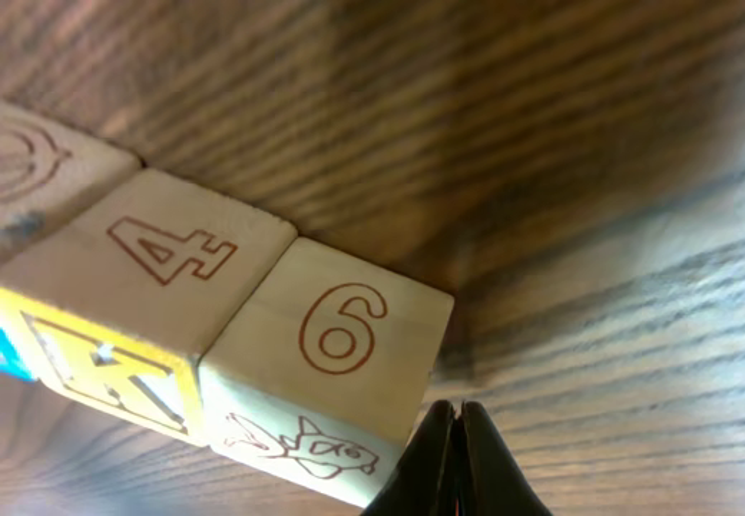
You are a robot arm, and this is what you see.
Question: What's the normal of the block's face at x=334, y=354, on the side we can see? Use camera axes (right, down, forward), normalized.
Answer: (0.03, -0.55, -0.83)

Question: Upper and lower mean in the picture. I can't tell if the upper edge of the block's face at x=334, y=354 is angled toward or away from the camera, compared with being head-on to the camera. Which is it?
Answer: away

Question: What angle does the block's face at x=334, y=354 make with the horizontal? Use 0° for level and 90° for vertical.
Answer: 77°

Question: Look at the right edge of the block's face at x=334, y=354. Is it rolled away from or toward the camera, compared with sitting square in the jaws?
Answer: away

